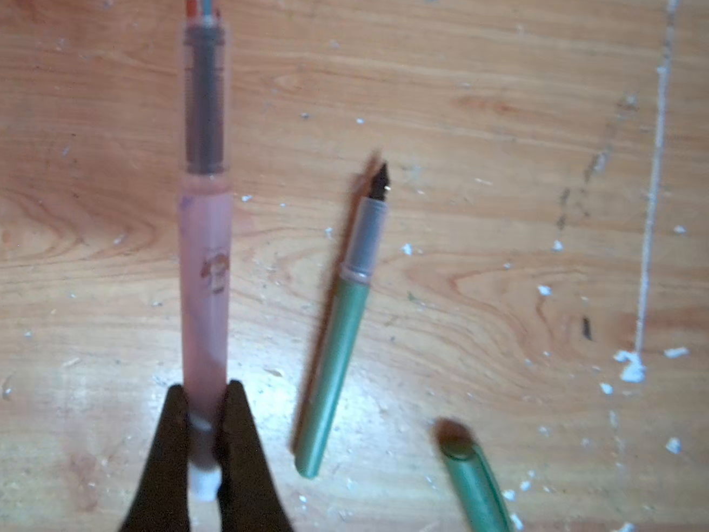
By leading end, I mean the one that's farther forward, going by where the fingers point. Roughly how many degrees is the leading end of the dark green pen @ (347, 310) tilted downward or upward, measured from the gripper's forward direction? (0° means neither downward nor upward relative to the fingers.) 69 degrees upward.
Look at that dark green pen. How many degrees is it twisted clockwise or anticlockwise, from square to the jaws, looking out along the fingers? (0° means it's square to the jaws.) 13 degrees clockwise.
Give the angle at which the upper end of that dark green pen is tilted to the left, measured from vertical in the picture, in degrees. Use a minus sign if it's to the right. -14
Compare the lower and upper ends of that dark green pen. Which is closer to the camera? The upper end.
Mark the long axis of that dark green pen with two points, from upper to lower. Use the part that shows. (385, 162) and (305, 477)
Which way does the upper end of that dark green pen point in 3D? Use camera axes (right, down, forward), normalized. [0.27, -0.95, -0.16]
